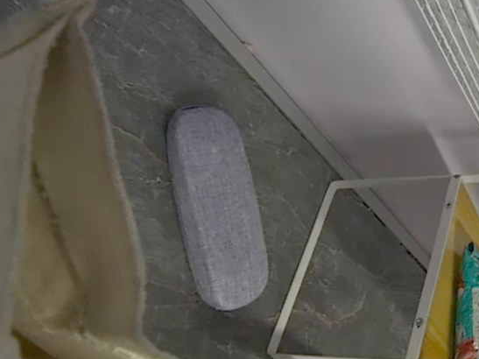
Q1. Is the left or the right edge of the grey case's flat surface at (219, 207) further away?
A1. Right.

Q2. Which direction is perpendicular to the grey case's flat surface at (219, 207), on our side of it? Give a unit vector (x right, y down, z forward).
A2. x=0.52, y=-0.04, z=-0.85

